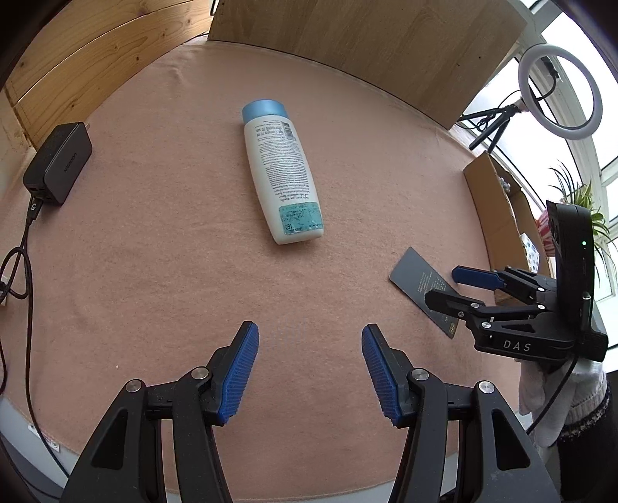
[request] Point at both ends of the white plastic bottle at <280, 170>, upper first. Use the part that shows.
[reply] <260, 99> and <301, 243>
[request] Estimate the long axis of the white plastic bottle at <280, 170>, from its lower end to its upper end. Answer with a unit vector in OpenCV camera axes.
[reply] [-0.27, -0.94, 0.21]
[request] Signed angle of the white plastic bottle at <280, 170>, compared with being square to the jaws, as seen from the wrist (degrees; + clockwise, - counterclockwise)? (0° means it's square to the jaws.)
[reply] -18
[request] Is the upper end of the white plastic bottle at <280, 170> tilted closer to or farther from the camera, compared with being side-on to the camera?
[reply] farther
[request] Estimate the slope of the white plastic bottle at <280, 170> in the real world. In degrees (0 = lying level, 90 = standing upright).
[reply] 5°
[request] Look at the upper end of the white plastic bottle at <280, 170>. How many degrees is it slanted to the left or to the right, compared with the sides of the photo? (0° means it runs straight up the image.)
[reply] left by 16°
